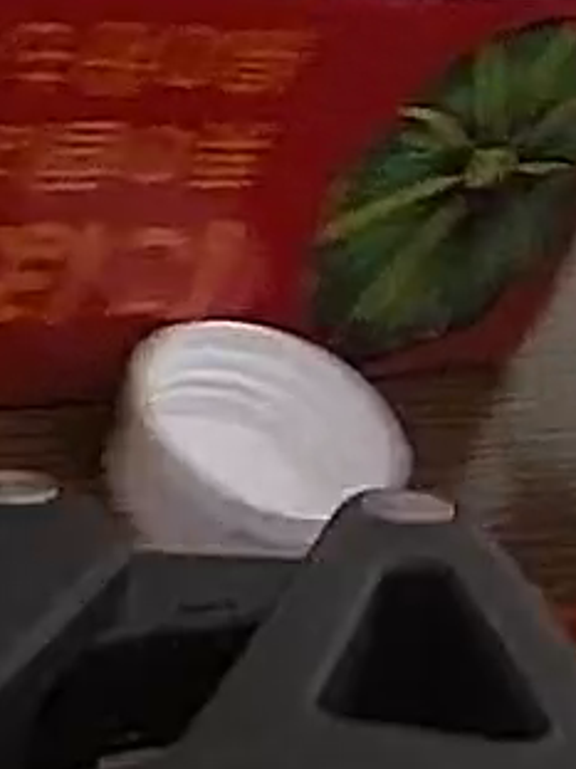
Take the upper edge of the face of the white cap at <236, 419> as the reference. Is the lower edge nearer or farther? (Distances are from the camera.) nearer
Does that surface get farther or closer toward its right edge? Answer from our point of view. farther
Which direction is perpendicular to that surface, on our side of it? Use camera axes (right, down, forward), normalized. (0.42, -0.72, -0.55)
